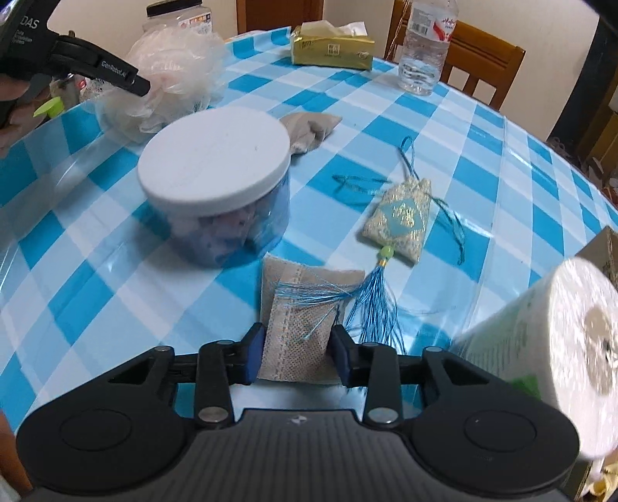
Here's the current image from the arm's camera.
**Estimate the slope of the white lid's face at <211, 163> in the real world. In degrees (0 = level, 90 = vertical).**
1 deg

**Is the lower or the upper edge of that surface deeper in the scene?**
Upper

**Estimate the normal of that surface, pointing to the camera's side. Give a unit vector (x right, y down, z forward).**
x=0.07, y=-0.53, z=-0.85

